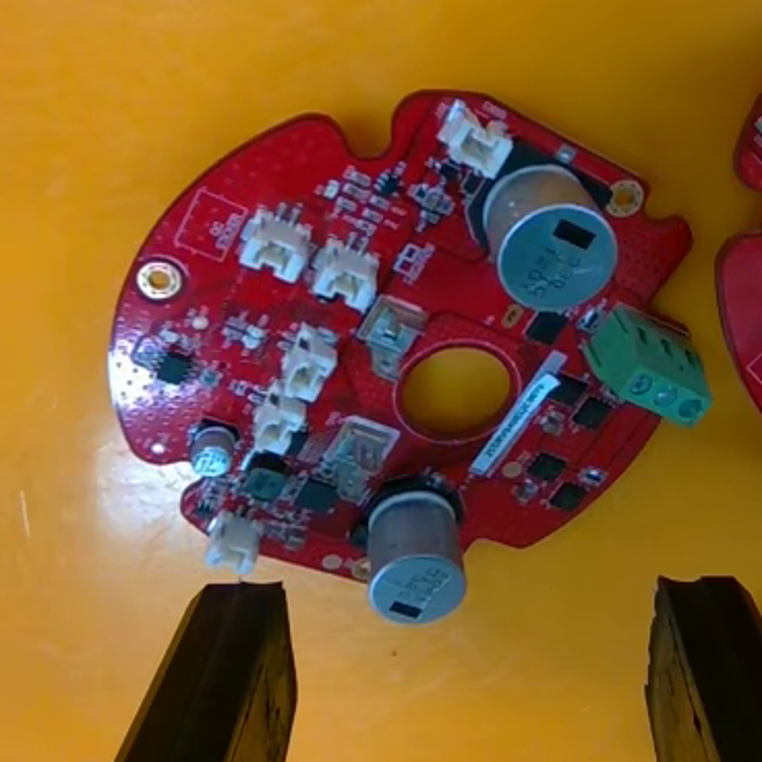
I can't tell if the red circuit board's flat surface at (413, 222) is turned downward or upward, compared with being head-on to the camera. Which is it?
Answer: down
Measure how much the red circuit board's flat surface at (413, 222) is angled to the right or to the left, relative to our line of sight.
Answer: 4 degrees right
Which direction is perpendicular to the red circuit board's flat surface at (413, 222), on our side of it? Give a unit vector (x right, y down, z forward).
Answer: x=0.04, y=0.60, z=-0.80
